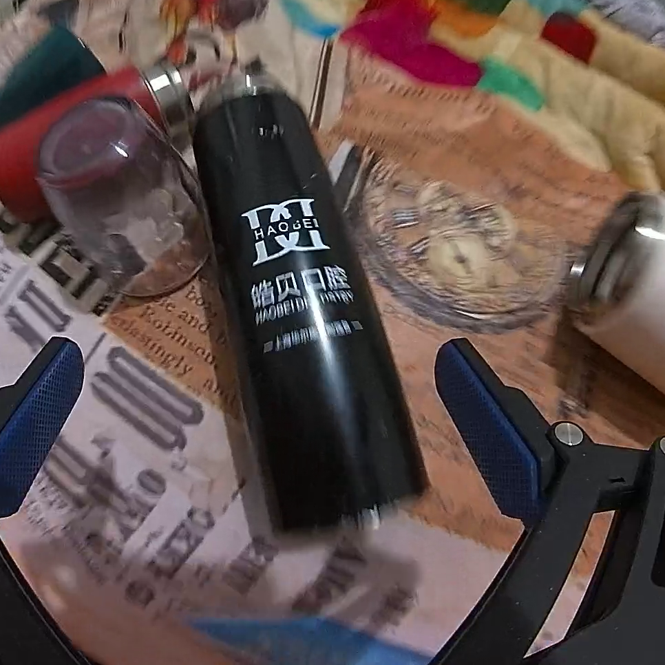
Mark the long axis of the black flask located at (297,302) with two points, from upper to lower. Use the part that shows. (234,74) and (355,527)
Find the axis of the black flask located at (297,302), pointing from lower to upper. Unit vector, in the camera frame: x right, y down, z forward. [-0.27, -0.94, 0.21]
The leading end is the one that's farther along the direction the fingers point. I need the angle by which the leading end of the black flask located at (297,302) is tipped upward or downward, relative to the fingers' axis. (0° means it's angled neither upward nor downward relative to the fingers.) 46 deg upward
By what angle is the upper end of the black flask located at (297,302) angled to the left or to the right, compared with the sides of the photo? 15 deg to the left
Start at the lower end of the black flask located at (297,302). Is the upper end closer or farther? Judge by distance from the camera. Farther
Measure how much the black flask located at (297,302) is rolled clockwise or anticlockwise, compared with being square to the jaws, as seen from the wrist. 17 deg anticlockwise
